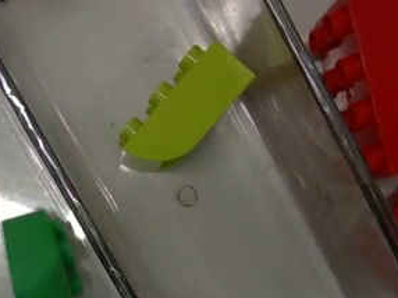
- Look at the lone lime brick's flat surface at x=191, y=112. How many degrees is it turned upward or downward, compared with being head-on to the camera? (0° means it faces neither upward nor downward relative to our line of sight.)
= 12° upward
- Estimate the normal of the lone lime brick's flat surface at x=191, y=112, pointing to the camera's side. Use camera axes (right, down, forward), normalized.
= [0.14, -0.15, -0.98]
